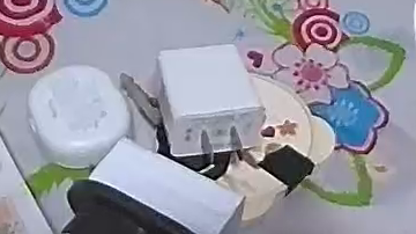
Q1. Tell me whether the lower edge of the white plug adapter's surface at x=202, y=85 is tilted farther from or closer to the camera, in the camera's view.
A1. closer

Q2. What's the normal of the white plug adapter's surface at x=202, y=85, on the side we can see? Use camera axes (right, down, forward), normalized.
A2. [0.04, -0.68, -0.73]

